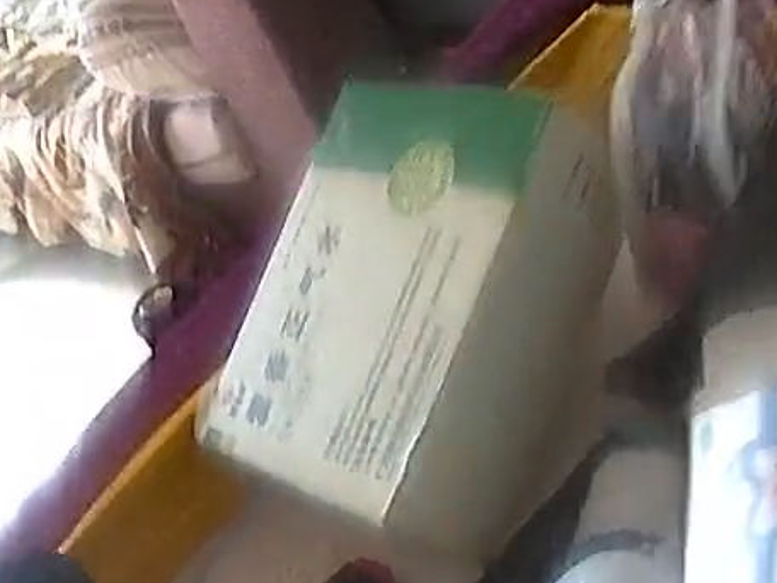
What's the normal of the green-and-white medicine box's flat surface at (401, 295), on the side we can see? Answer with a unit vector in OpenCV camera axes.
(-0.61, -0.37, -0.70)

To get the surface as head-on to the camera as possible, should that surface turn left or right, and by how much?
turn it 41° right

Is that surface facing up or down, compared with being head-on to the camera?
up

